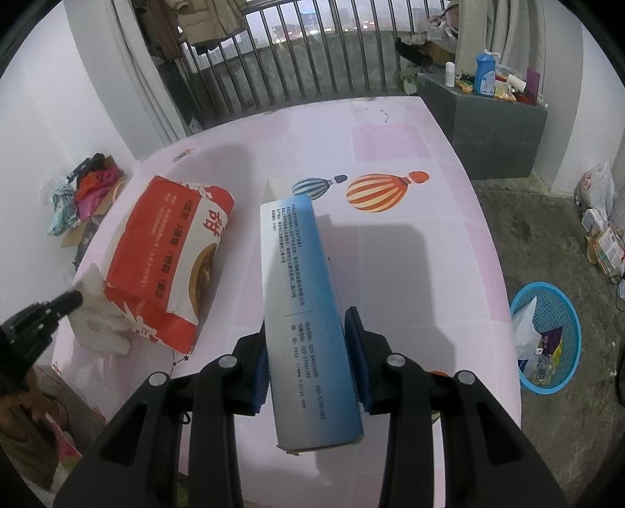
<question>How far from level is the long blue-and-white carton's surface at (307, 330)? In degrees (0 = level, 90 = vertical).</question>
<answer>3 deg.</answer>
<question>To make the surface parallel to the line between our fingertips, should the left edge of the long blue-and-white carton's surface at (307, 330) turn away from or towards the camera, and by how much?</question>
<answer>Turn it towards the camera by 10 deg.</answer>
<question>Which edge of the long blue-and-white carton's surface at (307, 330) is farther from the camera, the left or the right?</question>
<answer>Left.</answer>
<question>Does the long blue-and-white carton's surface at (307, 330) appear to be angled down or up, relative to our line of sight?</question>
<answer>Up.</answer>
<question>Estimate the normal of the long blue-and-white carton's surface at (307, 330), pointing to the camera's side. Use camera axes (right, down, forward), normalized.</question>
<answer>x=-0.16, y=-0.61, z=-0.78</answer>
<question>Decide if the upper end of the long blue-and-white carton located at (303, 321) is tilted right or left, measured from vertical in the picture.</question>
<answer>Left.</answer>
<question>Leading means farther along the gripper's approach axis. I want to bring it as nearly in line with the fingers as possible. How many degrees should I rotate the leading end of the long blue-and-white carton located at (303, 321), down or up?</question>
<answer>Turn it down by 37 deg.</answer>
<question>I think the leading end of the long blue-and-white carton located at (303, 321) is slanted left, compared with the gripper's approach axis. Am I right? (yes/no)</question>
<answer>Yes.</answer>
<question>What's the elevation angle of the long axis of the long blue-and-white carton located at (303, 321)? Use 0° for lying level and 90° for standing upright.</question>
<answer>2 deg.</answer>
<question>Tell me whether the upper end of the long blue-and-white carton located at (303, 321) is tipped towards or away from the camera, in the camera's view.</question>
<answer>Away.</answer>
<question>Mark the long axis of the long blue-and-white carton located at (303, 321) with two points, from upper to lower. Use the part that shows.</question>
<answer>(284, 190) and (324, 449)</answer>
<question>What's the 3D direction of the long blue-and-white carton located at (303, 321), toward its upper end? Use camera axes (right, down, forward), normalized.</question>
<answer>x=-0.16, y=-0.76, z=0.63</answer>
